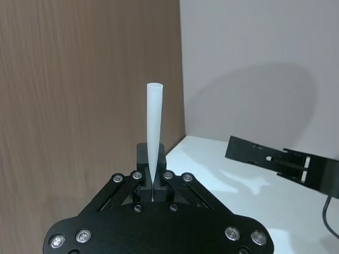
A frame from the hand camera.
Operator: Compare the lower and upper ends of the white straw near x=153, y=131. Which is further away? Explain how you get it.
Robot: Ends: upper x=154, y=83; lower x=152, y=182
Axis, lower to upper (right, down, forward): x=0.04, y=-0.96, z=-0.27
Result: The lower end.
